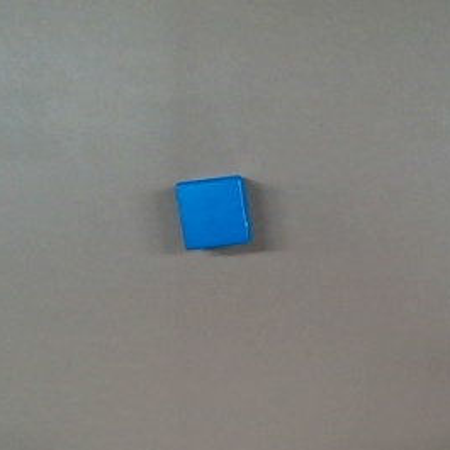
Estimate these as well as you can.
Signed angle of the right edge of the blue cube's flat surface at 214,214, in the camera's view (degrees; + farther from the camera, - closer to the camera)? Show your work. Normal (right, down, forward): (-0.09, 0.05, -0.99)
Result: -6
